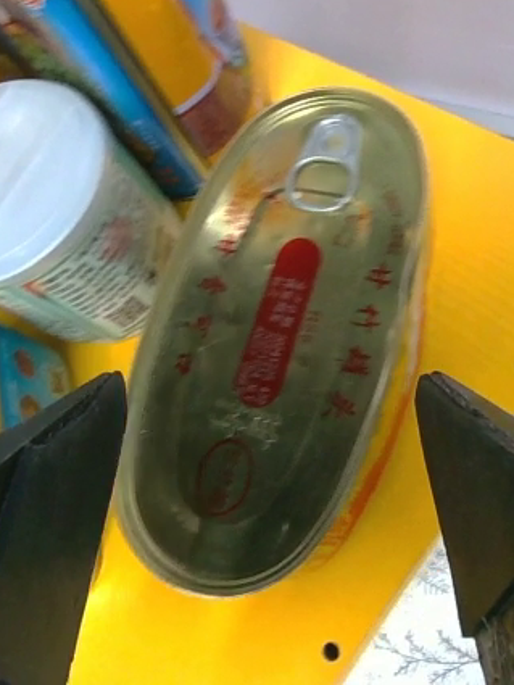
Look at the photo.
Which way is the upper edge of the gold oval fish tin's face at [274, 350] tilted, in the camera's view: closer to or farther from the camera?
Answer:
Farther.
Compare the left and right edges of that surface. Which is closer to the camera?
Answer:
Right.
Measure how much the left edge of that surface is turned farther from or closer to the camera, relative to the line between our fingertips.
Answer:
17° farther.
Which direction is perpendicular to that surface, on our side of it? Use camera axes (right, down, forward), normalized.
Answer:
[-0.32, -0.27, -0.91]
